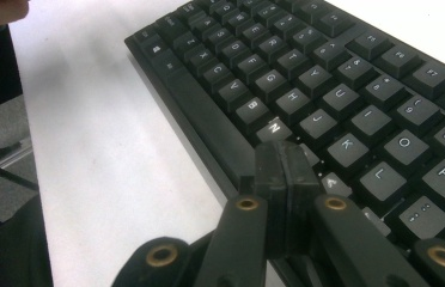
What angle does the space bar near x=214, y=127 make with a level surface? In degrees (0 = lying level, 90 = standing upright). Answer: 1 degree.
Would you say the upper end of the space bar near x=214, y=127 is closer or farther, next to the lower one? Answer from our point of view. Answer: Farther.
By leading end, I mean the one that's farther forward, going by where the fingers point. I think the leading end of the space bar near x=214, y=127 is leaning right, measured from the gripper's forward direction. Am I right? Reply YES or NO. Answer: NO
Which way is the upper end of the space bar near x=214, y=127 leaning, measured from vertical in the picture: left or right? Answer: Left.
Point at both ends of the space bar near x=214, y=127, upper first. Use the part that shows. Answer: x=175, y=74 and x=250, y=177
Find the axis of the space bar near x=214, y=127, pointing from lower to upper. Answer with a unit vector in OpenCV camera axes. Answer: (-0.48, -0.66, 0.58)
